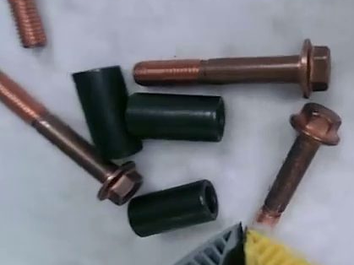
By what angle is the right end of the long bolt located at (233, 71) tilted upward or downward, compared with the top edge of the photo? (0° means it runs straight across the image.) 2 deg upward
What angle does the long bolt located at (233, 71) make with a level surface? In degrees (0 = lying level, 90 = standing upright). 9 deg
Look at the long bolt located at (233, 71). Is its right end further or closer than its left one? closer
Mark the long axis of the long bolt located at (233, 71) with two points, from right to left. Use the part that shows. (330, 68) and (132, 74)
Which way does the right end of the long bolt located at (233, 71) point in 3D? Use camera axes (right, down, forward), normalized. [0.89, 0.00, -0.45]
